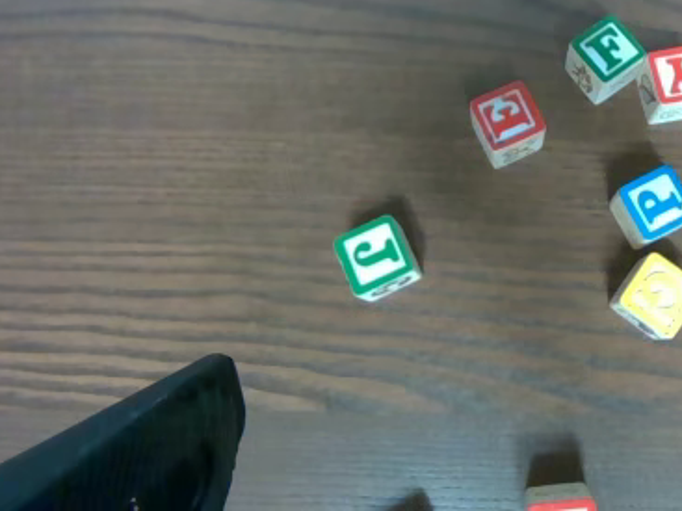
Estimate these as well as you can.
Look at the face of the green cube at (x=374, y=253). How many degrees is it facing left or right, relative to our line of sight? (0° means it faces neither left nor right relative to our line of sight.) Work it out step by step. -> Normal (right, down, forward): [-0.25, -0.13, -0.96]
Result: Left by 11 degrees
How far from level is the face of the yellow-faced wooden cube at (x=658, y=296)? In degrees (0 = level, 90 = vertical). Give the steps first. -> Normal (right, down, forward): [-0.27, -0.12, -0.95]
Up: [-0.25, -0.15, -0.96]
Result: 2 degrees
